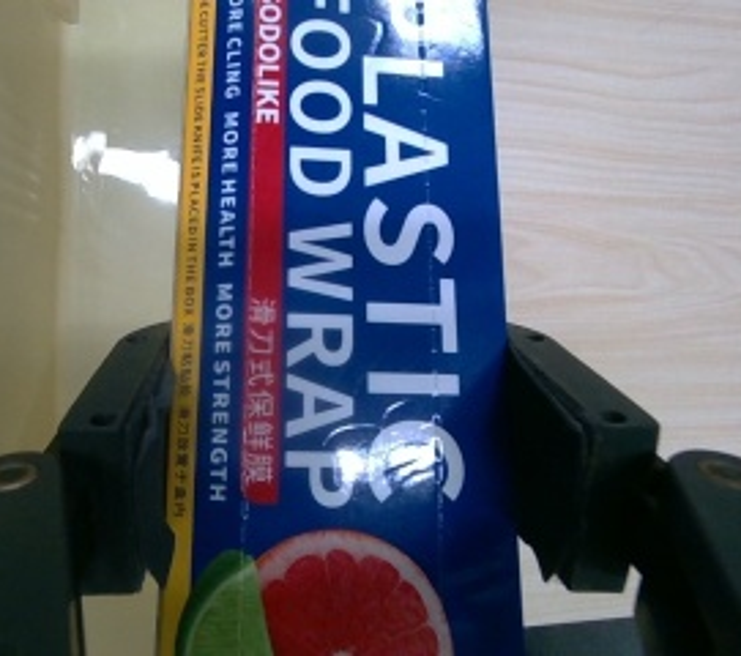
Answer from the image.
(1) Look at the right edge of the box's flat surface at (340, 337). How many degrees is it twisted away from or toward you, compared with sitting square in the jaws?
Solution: away by 5 deg
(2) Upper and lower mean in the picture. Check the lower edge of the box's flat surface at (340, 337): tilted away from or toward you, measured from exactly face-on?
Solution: toward
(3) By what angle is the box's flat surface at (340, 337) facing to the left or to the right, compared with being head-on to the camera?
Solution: right by 11 deg
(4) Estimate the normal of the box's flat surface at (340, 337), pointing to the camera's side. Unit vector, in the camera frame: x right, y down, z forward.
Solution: [0.24, -0.21, -0.95]
